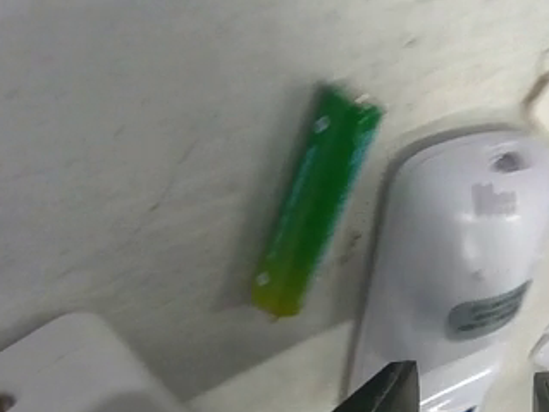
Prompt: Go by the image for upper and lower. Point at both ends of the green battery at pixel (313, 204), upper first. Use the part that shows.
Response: (358, 95) and (269, 313)

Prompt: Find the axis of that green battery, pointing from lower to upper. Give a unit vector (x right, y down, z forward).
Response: x=0.34, y=-0.87, z=-0.36

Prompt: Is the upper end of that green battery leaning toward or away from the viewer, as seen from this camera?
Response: toward

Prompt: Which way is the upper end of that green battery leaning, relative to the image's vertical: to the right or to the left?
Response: right

